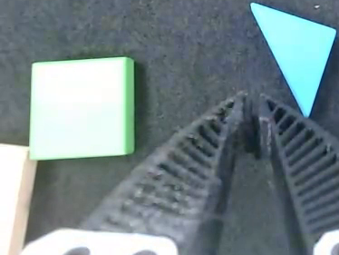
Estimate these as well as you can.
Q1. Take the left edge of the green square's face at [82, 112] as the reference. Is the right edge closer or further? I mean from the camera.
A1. closer

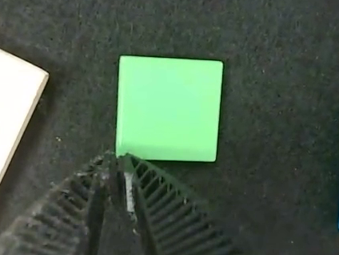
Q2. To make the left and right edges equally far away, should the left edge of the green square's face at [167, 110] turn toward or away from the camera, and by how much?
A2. turn it away from the camera by 8 deg

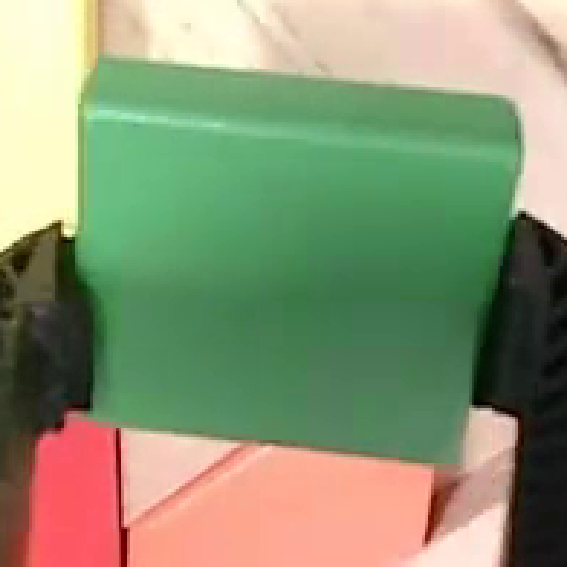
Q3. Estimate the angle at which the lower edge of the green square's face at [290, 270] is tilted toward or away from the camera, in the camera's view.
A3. away by 33 deg

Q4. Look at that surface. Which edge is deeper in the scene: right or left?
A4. left

